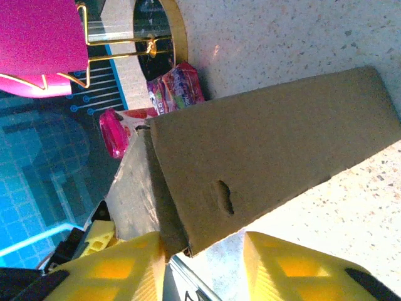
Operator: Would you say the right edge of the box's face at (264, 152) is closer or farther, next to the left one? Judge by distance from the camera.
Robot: farther
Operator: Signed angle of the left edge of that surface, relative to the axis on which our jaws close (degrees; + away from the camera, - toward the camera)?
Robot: -27
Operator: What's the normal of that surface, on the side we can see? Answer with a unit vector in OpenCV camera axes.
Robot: [0.44, -0.18, -0.88]
